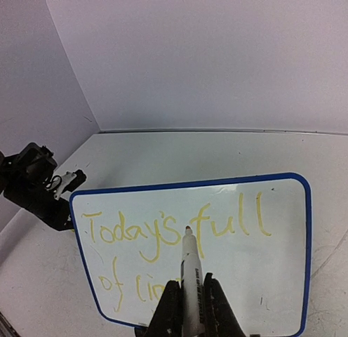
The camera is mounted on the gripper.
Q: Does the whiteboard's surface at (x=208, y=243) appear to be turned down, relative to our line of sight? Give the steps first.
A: Normal (right, down, forward): (-0.35, 0.09, -0.93)
Result: Yes
